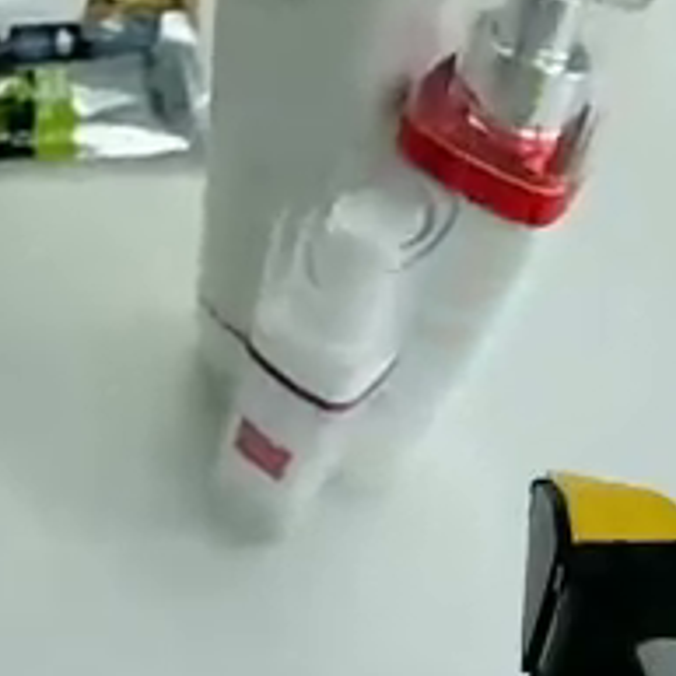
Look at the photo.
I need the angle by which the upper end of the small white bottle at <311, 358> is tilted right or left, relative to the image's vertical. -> 21 degrees right.
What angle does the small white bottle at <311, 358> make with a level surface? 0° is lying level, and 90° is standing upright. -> 85 degrees.
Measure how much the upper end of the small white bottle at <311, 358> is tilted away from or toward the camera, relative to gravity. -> 5 degrees away from the camera.
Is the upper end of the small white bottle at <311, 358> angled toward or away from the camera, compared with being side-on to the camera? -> Toward the camera.
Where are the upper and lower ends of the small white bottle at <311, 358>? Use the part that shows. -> <373, 182> and <239, 529>
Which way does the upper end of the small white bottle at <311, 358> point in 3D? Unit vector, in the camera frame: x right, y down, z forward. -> [0.25, -0.64, -0.73]
